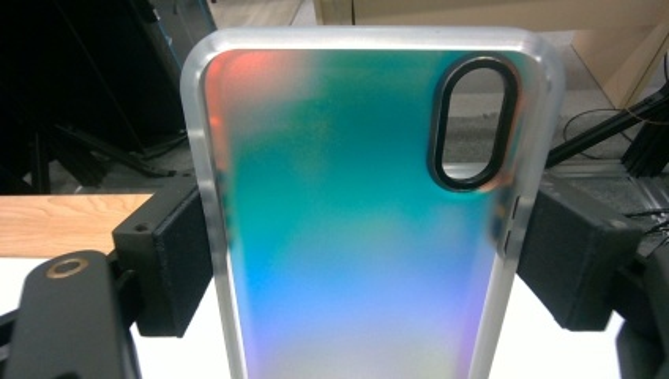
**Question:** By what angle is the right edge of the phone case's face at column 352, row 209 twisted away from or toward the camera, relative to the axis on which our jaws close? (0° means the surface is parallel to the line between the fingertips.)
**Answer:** toward by 2°

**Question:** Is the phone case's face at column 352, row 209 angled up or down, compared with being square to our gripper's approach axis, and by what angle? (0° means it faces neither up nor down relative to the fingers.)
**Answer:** down by 5°

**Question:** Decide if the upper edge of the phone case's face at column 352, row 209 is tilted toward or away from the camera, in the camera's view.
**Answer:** toward

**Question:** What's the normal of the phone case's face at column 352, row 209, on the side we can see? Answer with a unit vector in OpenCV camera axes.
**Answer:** [-0.03, 0.39, -0.92]

